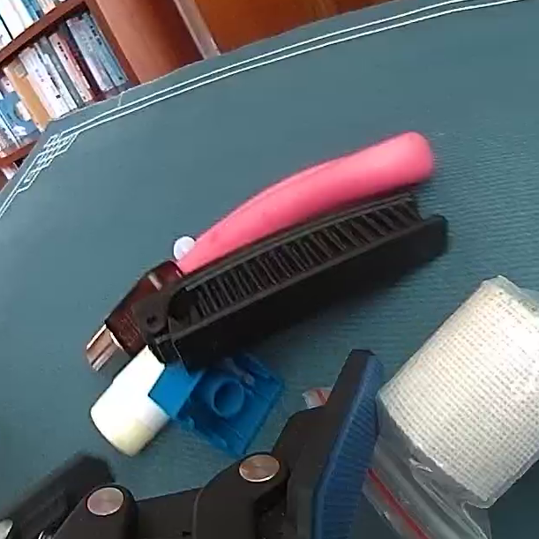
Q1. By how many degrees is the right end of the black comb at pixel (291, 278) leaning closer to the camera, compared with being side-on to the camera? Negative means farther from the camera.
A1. -15

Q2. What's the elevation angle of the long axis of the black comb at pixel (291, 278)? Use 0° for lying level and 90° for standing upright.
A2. 19°

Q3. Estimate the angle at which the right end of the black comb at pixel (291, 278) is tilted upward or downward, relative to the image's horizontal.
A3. 25° upward

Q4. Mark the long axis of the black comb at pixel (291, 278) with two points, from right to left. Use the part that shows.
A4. (441, 211) and (145, 347)

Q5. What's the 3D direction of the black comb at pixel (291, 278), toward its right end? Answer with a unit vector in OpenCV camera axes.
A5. [0.90, -0.39, 0.20]

